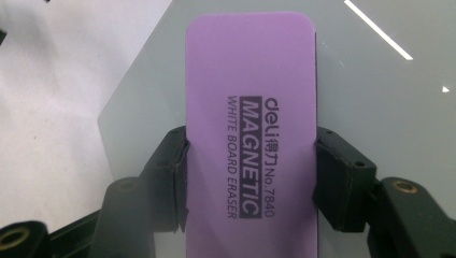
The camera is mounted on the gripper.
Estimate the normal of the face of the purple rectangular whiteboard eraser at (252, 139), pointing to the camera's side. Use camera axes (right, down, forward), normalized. x=-0.10, y=0.01, z=-0.99
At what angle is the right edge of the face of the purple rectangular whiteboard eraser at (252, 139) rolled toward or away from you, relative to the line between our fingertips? 6 degrees toward
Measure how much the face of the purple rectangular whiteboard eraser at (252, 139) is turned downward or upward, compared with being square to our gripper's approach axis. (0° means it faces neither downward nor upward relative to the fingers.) 17 degrees up
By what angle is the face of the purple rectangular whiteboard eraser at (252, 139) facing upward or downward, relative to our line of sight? 3 degrees down
